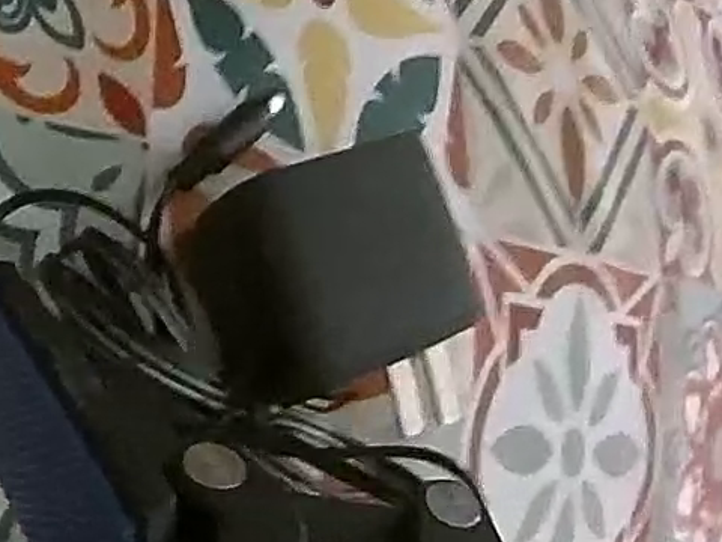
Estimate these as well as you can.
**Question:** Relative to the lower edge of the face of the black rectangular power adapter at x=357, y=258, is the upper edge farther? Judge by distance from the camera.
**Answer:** Yep.

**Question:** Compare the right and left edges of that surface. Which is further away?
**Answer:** Right.

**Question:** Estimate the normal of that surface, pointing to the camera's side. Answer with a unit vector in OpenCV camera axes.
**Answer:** (0.57, -0.29, -0.77)

